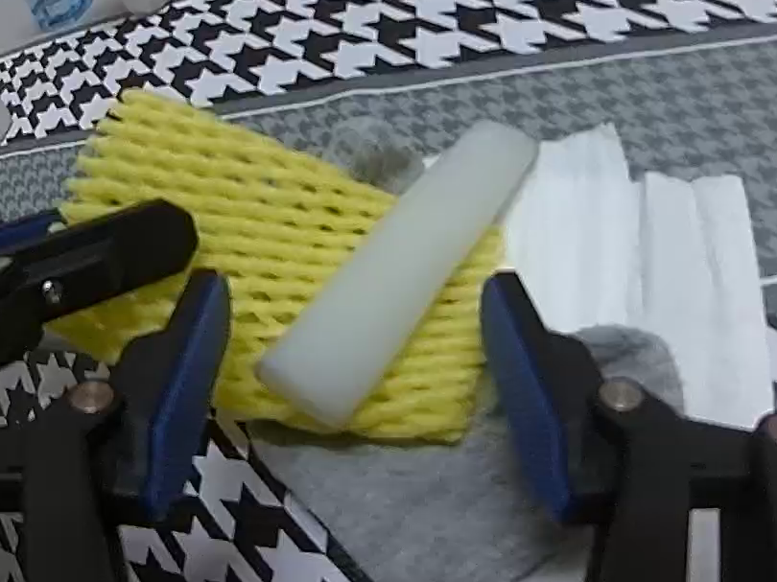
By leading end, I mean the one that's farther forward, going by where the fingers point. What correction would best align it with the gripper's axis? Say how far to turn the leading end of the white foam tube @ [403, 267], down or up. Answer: Turn it down by 20 degrees
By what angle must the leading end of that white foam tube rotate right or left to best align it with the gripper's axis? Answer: Turn it left by 34 degrees
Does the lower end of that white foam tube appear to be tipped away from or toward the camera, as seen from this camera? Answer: Toward
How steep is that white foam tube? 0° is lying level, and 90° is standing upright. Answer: 14 degrees
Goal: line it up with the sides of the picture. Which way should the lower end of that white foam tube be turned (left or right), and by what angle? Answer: Turn it right by 37 degrees
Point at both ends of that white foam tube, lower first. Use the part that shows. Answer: [291, 406] and [509, 122]
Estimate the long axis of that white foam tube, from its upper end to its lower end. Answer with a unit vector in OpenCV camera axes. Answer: (-0.50, 0.65, -0.57)
